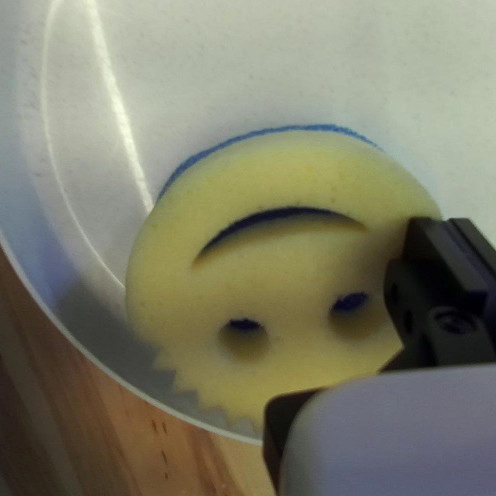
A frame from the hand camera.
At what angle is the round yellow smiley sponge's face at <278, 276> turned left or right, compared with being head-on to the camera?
5° right
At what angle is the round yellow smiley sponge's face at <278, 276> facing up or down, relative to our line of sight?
29° down
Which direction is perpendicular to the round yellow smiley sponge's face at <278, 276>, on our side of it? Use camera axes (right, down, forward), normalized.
(0.03, 0.44, -0.90)
